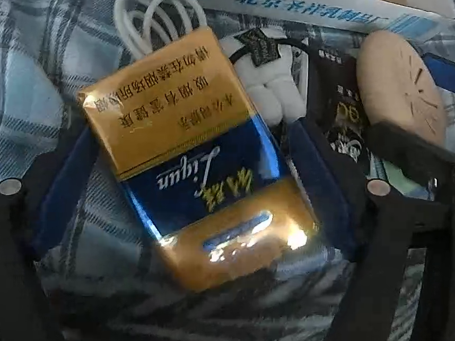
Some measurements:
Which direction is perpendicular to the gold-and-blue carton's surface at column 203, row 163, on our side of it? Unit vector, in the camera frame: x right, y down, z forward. [0.12, 0.16, -0.98]
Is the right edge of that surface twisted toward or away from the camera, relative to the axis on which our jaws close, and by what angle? 0°.
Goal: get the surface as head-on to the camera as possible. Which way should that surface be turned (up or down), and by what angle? Turn it 8° up.
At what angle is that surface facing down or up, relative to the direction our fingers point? 30° up.
